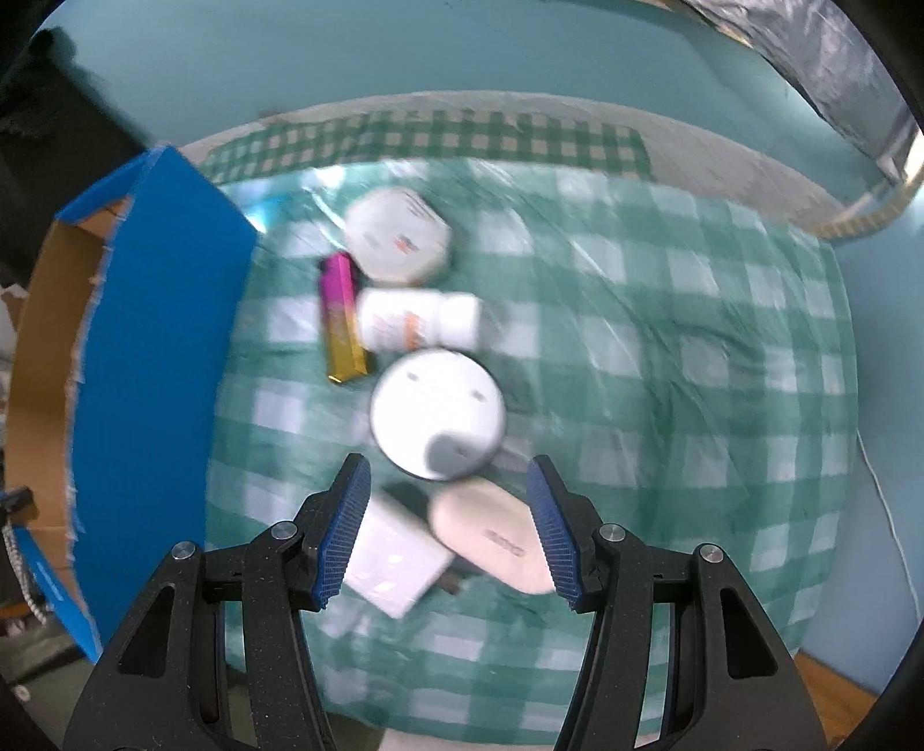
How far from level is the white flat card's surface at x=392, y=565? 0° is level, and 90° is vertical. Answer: 2 degrees.
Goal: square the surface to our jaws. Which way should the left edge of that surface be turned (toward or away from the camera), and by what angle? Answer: Turn it 6 degrees toward the camera.
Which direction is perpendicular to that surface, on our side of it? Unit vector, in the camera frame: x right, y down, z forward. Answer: [-0.07, -0.16, -0.99]
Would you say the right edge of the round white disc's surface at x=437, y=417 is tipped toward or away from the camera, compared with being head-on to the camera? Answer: Toward.
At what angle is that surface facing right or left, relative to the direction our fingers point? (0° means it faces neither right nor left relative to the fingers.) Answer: 8 degrees left.
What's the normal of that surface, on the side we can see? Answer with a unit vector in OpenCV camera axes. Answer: [-0.08, -0.18, -0.98]
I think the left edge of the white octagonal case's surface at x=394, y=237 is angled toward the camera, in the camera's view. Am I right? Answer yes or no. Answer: No.
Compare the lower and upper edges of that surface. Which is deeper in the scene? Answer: Upper.
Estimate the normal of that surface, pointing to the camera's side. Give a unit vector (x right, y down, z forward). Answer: [-0.07, -0.17, -0.98]
